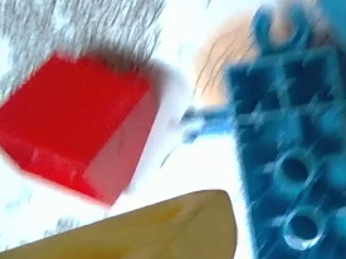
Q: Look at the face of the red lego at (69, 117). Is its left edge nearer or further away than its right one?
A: further away
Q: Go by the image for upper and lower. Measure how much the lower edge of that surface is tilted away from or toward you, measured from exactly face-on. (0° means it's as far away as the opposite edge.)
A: 26° toward me
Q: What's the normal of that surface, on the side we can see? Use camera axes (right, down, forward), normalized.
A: [-0.11, -0.40, -0.91]
